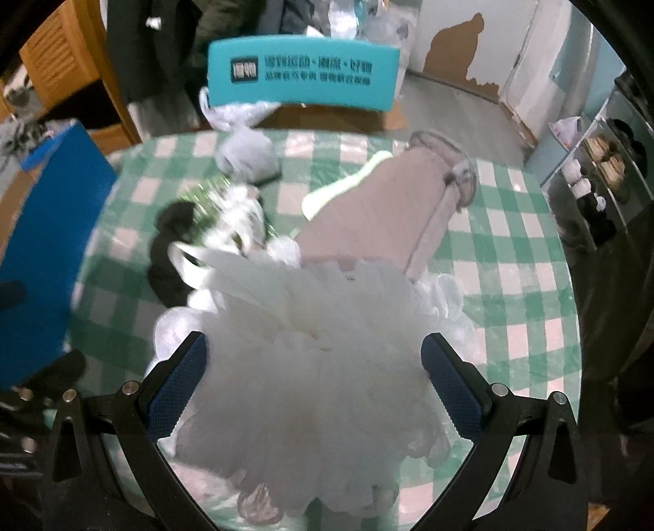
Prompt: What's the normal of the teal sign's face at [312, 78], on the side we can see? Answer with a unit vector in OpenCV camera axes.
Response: x=0.03, y=0.74, z=-0.67

